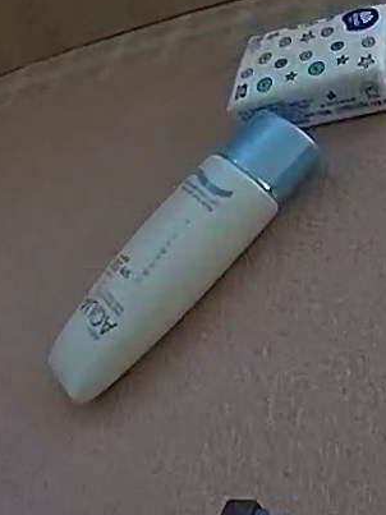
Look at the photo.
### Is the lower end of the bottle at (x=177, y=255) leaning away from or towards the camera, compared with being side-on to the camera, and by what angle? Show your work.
Ends: lower (x=62, y=389); upper (x=296, y=125)
Axis, upper to lower (right, down, forward): x=-0.67, y=0.74, z=-0.02
Result: 0°.

